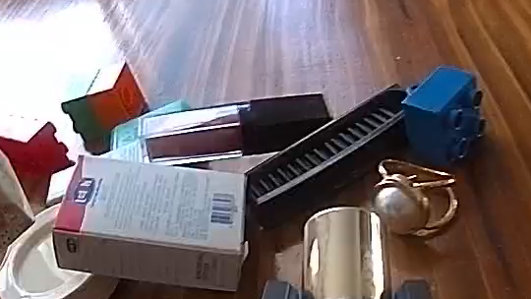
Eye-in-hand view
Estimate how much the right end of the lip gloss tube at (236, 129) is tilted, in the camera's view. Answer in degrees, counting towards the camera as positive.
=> -4
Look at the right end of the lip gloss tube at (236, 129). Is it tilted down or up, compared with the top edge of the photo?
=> up
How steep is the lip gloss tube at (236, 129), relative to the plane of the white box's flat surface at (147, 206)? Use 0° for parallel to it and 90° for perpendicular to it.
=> 10°
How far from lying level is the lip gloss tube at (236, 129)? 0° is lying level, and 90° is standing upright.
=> 14°
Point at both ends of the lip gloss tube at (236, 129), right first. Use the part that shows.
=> (330, 113) and (142, 145)
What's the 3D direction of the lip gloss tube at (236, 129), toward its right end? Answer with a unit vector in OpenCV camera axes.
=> [0.98, -0.17, 0.11]
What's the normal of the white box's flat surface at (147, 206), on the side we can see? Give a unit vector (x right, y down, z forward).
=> [0.12, -0.77, -0.63]
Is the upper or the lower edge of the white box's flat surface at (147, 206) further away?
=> the upper edge
